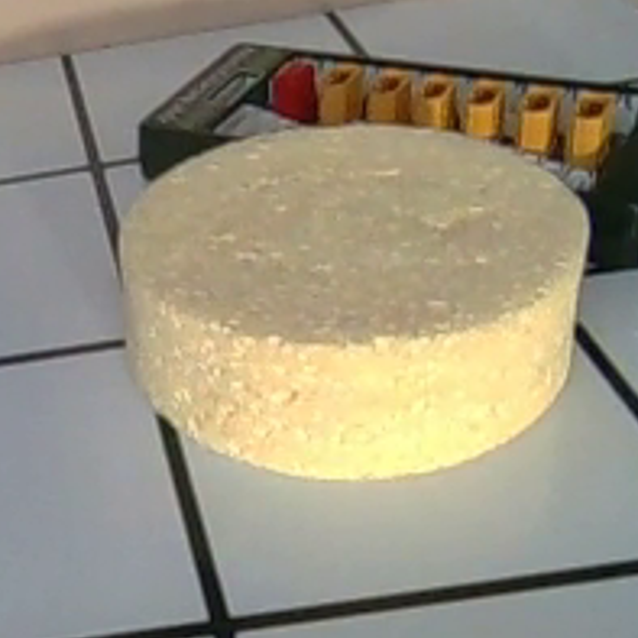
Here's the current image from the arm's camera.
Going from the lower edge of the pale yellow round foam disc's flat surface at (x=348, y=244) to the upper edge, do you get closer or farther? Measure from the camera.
farther
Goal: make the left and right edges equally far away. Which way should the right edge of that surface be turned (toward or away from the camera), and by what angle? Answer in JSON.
{"turn": "none", "degrees": 0}
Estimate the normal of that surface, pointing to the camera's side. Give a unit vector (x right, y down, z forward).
[-0.01, -0.82, -0.57]
